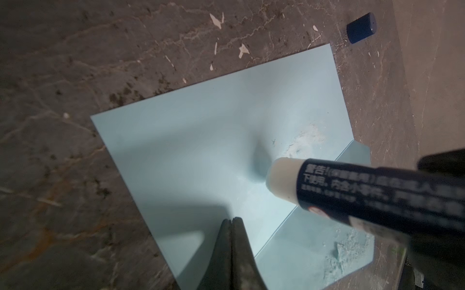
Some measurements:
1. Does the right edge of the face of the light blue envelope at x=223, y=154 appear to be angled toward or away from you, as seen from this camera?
away from me
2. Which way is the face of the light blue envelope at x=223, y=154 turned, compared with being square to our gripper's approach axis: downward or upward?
upward
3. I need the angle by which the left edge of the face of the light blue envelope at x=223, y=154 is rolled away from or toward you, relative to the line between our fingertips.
toward me by 32°
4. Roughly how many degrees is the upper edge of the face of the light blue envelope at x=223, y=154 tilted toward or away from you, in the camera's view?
0°
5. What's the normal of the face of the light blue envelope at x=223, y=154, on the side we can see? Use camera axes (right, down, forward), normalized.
(0.54, -0.04, -0.84)
